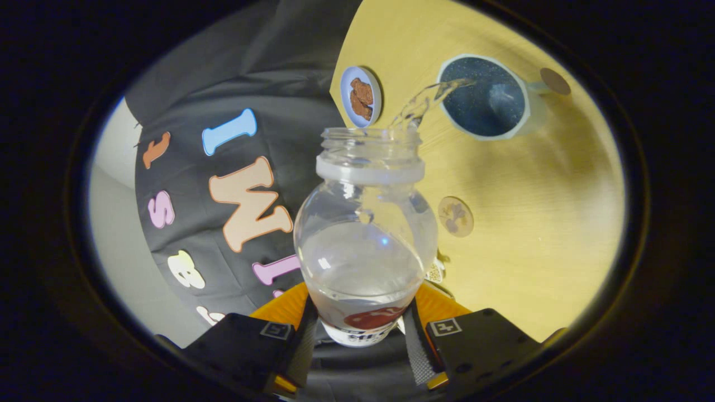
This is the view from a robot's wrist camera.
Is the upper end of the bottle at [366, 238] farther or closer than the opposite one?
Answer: Closer.
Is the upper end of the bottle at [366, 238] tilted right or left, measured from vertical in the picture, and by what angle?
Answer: Right by 1°.
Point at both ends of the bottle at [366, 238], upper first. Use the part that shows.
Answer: [367, 126] and [363, 347]
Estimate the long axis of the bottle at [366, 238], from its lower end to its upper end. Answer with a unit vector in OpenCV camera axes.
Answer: [0.01, -0.99, -0.10]
